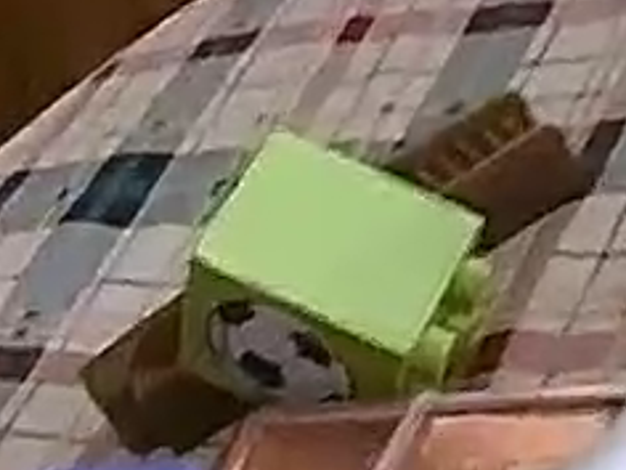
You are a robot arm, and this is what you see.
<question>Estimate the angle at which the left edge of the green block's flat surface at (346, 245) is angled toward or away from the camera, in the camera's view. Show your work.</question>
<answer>Normal (right, down, forward): x=0.09, y=-0.57, z=-0.81
Result: toward by 7°</answer>
